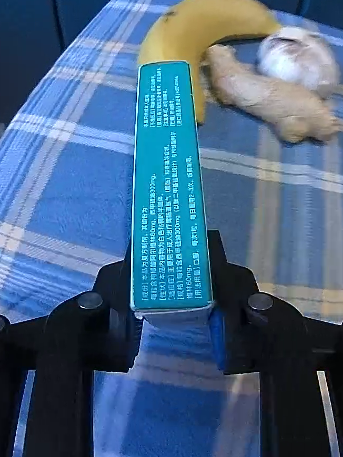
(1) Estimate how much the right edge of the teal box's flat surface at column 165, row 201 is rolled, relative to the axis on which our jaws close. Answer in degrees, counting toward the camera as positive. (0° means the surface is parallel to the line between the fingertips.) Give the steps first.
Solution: Normal (right, down, forward): [-0.07, -0.38, -0.92]
Line between the fingertips: [1.00, 0.01, -0.01]
Result: 4
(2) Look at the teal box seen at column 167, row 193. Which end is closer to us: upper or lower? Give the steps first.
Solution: Ends: lower column 175, row 324; upper column 160, row 61
Axis, upper to lower (right, down, forward): [0.06, 0.92, -0.39]
Result: lower
